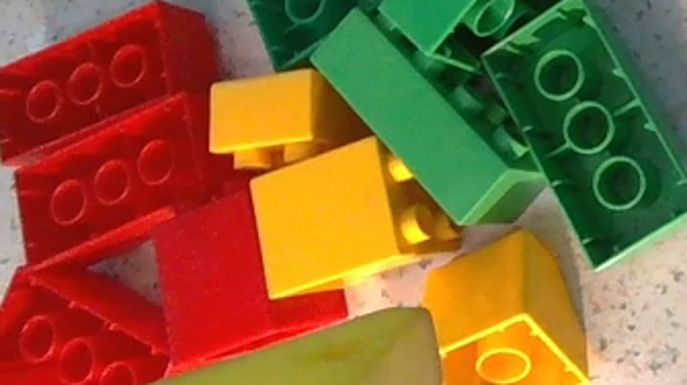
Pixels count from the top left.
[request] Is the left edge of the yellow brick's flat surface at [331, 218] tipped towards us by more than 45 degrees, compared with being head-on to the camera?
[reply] no
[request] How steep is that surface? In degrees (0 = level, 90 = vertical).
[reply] 0 degrees
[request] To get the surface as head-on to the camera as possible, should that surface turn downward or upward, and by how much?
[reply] turn it down by 1 degree
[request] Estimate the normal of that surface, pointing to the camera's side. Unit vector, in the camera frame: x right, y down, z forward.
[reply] (-0.58, -0.04, -0.82)
